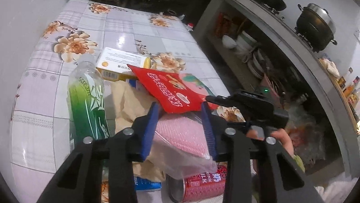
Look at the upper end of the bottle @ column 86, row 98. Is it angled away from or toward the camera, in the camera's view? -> Away
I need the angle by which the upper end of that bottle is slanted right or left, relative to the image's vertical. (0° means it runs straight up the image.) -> Left by 5°
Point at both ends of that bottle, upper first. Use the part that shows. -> column 86, row 53 and column 94, row 143
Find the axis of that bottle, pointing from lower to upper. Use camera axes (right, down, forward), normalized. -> x=-0.42, y=-0.84, z=0.34
